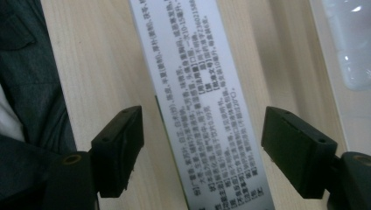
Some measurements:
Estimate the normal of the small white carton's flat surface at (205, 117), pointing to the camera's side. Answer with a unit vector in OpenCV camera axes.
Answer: (0.09, 0.01, -1.00)
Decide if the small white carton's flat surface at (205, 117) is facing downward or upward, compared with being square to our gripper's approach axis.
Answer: upward
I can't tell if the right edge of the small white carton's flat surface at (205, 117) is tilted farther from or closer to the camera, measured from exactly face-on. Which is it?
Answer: farther from the camera
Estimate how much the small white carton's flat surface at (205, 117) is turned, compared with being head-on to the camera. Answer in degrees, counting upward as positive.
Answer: -4
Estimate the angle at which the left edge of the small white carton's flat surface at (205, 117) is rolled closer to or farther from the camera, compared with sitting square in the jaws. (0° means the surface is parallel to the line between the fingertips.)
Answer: 5° closer to the camera
